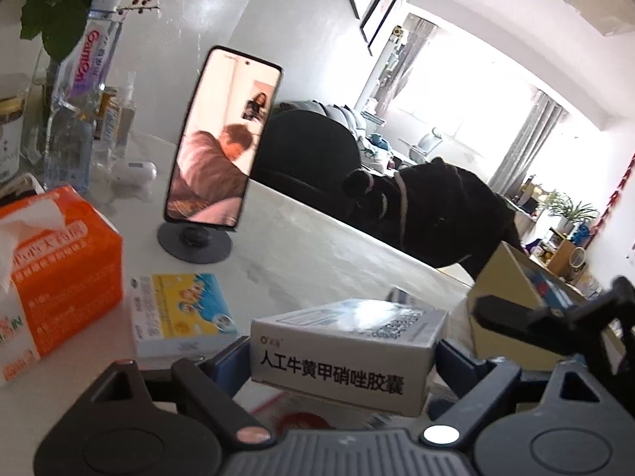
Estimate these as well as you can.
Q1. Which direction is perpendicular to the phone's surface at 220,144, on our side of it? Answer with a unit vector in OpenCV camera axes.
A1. [0.51, 0.32, -0.80]

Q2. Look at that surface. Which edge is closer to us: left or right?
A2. Left

